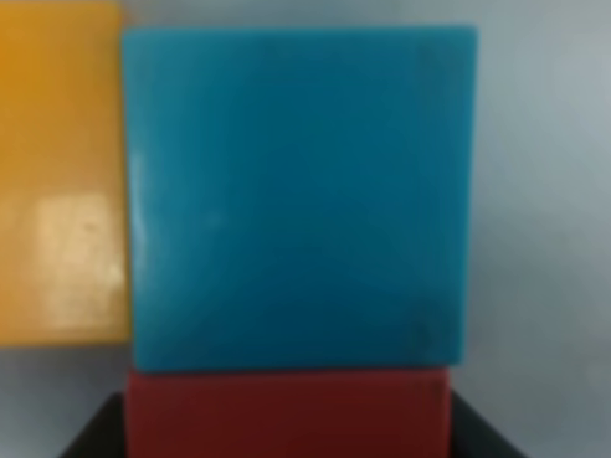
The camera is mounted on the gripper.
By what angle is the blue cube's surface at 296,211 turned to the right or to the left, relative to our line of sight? 5° right.
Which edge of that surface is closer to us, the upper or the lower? Upper.
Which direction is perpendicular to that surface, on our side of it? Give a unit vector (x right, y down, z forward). (0.11, 0.17, -0.98)
